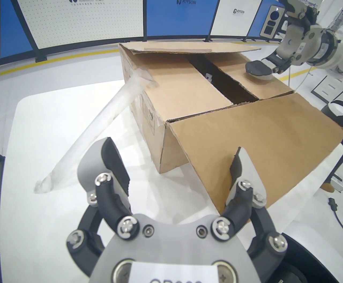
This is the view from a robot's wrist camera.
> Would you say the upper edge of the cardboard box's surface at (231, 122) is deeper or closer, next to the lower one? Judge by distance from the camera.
Deeper
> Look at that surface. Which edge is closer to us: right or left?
Left
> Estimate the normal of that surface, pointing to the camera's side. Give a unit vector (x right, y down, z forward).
[0.10, -0.59, -0.80]
